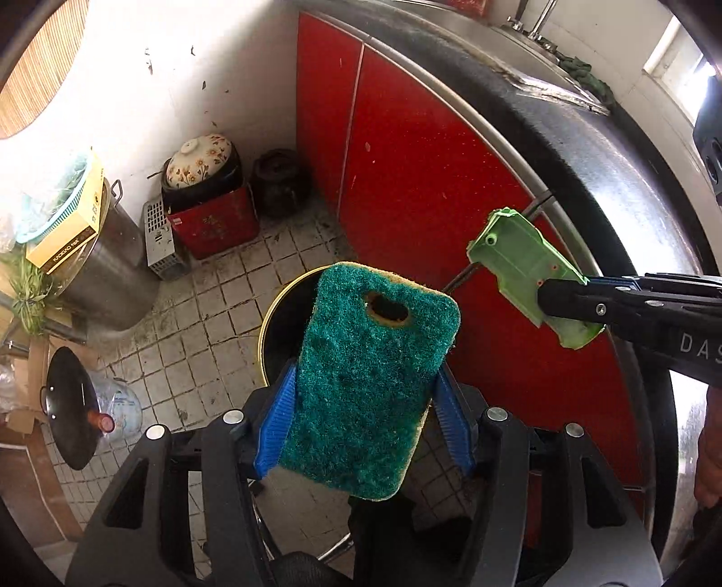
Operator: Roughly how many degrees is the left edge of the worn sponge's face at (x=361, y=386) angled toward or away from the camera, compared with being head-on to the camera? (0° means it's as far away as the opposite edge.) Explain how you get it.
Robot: Normal (right, down, forward): [-0.06, -0.22, -0.97]
Result: away from the camera by 4 degrees
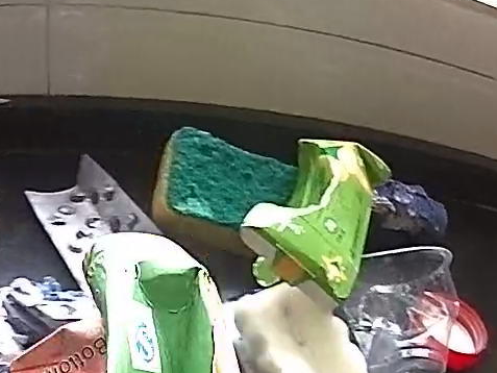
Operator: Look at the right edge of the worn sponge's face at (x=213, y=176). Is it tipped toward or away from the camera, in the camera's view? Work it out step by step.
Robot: Normal (right, down, forward): [0.40, -0.44, -0.80]
Result: away from the camera
